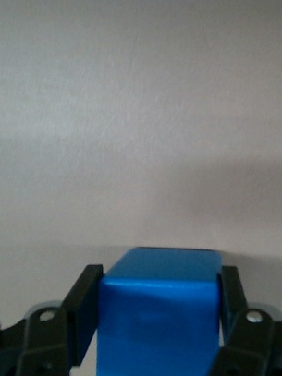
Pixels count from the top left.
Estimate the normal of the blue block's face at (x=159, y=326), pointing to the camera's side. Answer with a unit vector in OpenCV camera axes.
[-0.15, 0.12, -0.98]
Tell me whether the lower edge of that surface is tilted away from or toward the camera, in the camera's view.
Away
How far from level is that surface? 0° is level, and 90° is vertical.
5 deg
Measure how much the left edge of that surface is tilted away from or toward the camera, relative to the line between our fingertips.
2 deg away
